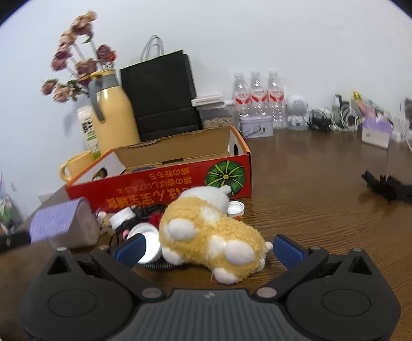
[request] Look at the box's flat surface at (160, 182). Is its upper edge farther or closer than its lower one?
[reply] closer
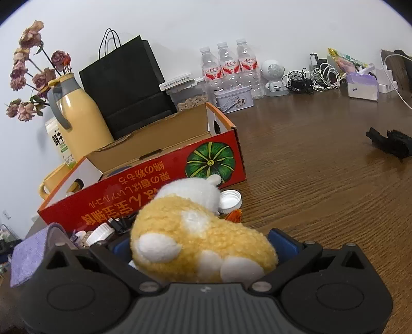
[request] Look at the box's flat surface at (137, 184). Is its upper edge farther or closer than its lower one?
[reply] closer
